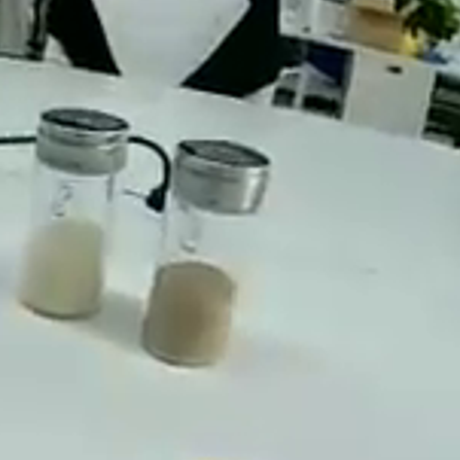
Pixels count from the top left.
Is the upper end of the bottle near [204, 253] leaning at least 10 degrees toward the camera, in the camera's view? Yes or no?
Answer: yes
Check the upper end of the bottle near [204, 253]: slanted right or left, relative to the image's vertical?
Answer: right
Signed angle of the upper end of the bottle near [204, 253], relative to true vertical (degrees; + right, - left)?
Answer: -1
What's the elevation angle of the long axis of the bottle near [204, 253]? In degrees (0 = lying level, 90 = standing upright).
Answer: 89 degrees
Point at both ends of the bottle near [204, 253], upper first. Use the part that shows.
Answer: [225, 141] and [179, 364]
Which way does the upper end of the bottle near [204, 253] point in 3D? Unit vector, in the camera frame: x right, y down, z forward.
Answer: [0.19, -0.91, -0.38]
